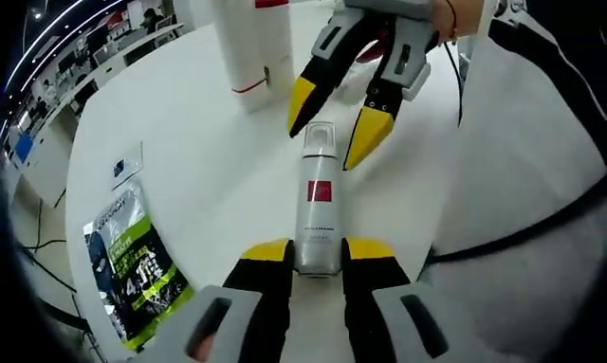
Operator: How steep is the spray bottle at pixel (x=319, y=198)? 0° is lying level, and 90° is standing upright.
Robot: 5°
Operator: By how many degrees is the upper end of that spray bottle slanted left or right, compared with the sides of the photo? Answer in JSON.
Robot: {"direction": "right", "degrees": 3}
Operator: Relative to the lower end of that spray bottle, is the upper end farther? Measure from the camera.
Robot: yep
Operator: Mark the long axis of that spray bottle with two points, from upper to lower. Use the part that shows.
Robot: (x=323, y=121) and (x=315, y=275)
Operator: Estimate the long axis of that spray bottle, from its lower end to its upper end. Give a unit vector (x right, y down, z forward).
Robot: [0.09, -0.88, 0.46]
